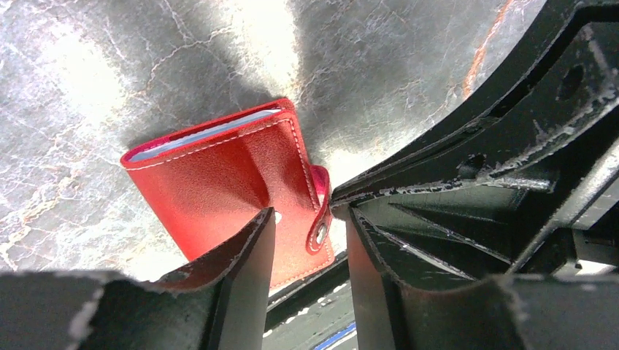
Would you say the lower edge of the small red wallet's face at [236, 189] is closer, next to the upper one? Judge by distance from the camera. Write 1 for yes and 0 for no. 0
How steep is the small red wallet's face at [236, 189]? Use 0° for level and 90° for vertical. 3 degrees
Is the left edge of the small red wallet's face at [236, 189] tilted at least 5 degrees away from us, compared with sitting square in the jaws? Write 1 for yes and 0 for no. 0
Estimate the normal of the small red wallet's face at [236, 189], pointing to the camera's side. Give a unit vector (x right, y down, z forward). (0.28, 0.52, -0.80)
